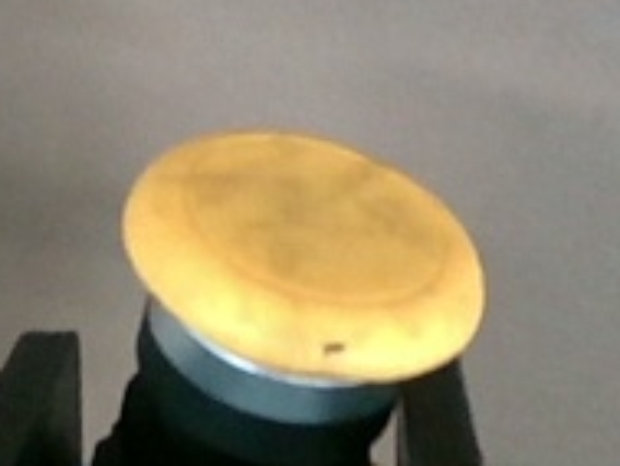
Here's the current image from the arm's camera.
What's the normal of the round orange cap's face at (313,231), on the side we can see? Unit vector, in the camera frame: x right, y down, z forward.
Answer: x=0.20, y=-0.77, z=-0.60
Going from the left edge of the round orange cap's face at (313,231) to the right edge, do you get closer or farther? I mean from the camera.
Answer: farther
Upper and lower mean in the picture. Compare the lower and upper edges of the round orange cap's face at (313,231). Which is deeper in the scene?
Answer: upper
